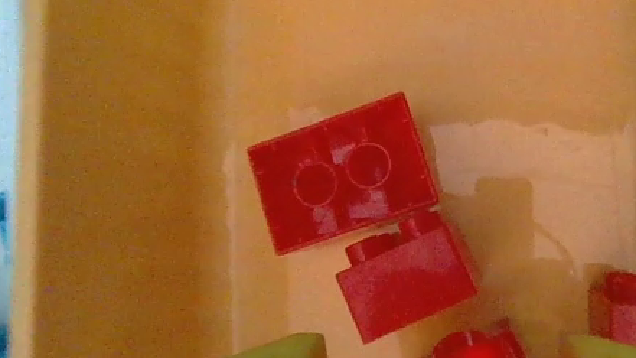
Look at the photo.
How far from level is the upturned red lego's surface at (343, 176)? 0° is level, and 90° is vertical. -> 2°
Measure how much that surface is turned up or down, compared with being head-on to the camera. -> 2° up
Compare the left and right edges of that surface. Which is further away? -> The left edge
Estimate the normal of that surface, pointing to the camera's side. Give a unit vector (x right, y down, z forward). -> x=-0.34, y=-0.04, z=-0.94
